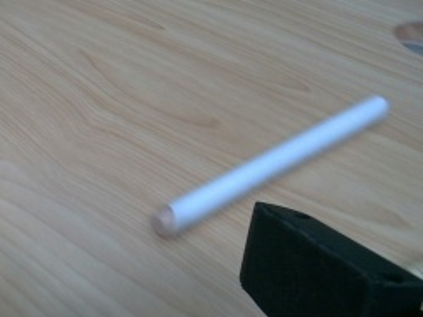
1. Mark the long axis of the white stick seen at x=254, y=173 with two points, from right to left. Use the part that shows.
x=386, y=102 and x=154, y=228
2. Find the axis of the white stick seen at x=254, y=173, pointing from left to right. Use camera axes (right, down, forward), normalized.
[0.69, -0.36, 0.63]
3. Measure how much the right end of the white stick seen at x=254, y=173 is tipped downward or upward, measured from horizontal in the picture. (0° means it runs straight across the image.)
28 degrees upward
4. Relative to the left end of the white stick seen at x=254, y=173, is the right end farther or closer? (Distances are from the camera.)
farther
